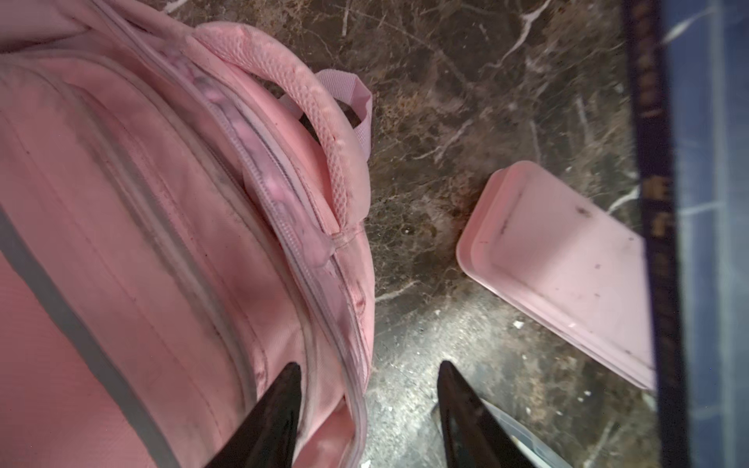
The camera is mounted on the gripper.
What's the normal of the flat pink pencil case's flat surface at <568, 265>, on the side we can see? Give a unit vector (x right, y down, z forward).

x=0.16, y=-0.05, z=-0.99

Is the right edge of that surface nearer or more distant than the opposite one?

more distant

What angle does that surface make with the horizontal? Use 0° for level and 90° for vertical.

1 deg

